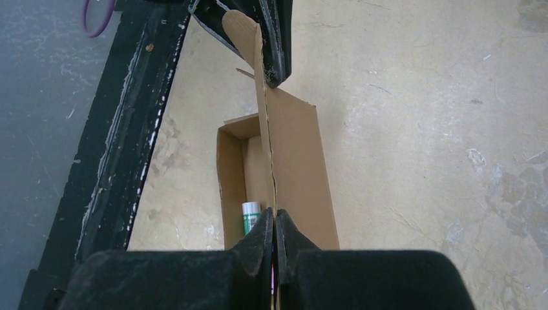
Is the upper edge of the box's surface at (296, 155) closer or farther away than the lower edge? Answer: farther away
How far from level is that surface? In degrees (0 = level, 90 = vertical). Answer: 70°
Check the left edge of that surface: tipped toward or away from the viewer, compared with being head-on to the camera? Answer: toward
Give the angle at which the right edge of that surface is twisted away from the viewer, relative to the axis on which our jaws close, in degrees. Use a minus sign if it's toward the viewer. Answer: 58
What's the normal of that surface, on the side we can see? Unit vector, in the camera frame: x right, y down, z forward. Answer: (0.84, -0.22, -0.49)
